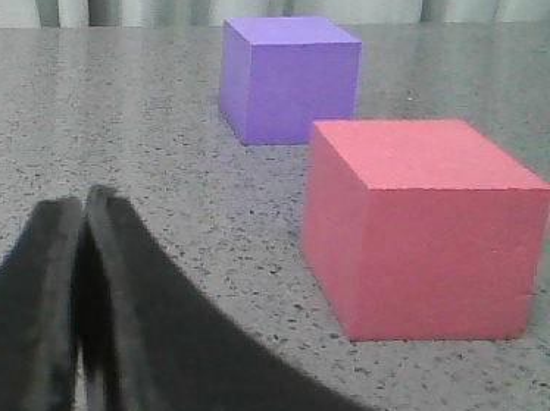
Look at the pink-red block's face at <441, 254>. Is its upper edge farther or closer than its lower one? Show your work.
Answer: Normal (right, down, forward): (0.20, 0.47, -0.86)
Result: closer
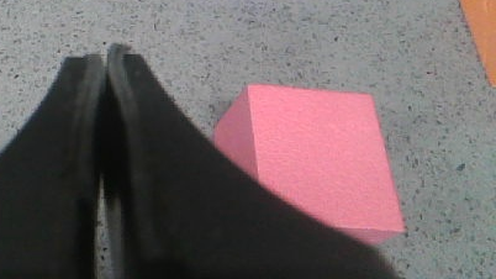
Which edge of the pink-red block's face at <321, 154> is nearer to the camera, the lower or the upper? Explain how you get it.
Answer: Normal (right, down, forward): (0.30, -0.33, -0.89)
Result: the lower edge
